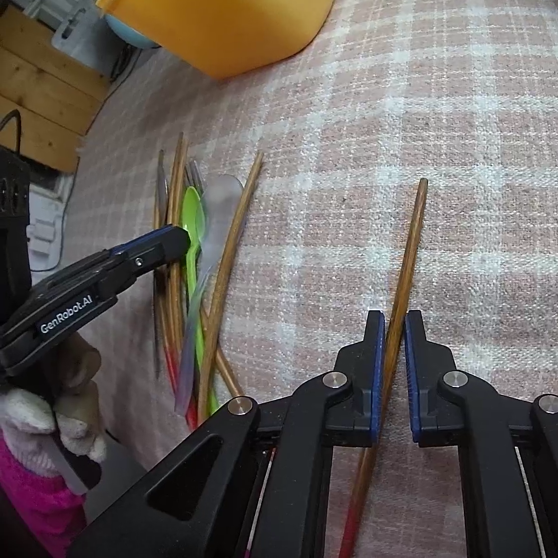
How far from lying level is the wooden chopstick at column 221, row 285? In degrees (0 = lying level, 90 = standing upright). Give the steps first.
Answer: Ends: lower column 202, row 423; upper column 262, row 152
Axis, upper to lower (right, down, forward): [-0.26, 0.97, 0.05]
Up: [-0.61, -0.09, -0.79]
Result: 2°
